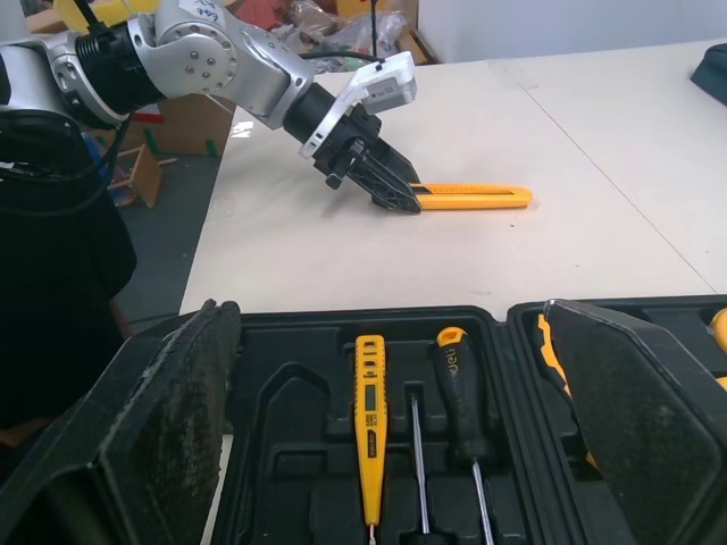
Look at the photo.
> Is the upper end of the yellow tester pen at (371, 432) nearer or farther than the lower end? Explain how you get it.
Ends: upper (369, 335); lower (372, 544)
Axis, lower to upper (right, down, forward): (0.00, -0.72, 0.70)
Result: farther
